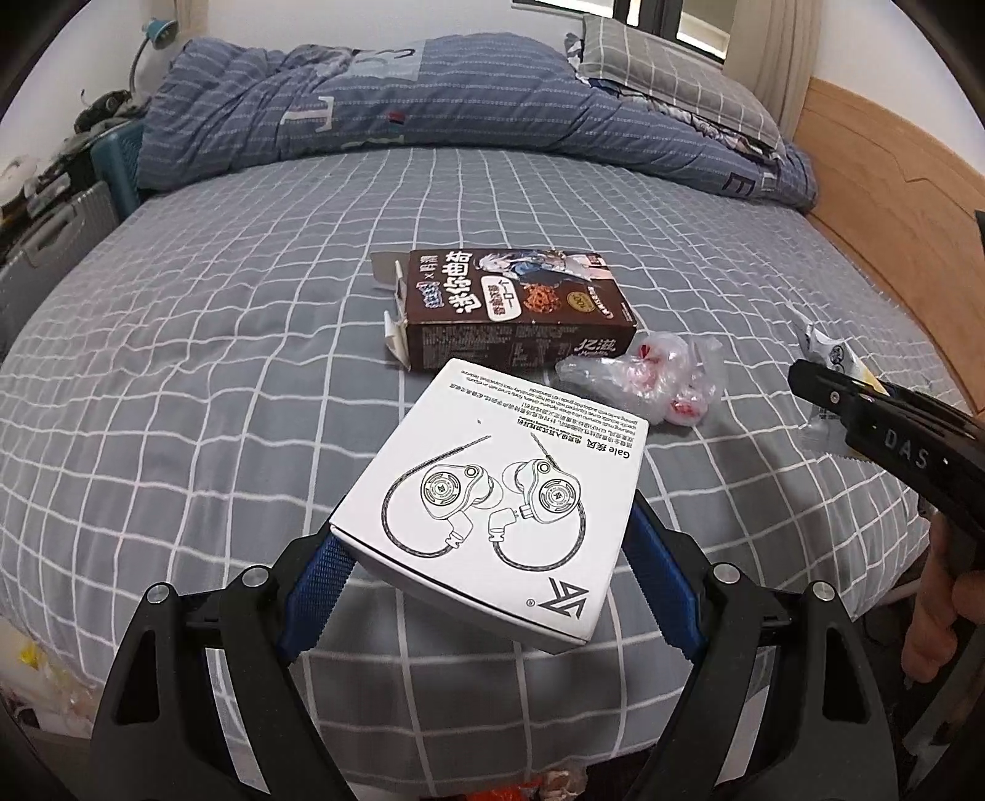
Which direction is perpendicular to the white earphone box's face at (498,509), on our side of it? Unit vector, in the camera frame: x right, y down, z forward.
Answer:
(0.02, -0.67, -0.74)
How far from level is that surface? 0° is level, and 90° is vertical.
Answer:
4°
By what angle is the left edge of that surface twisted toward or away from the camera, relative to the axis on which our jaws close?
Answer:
0°
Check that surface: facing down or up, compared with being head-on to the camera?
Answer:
up
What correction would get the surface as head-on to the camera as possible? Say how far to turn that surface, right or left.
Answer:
turn it 2° left
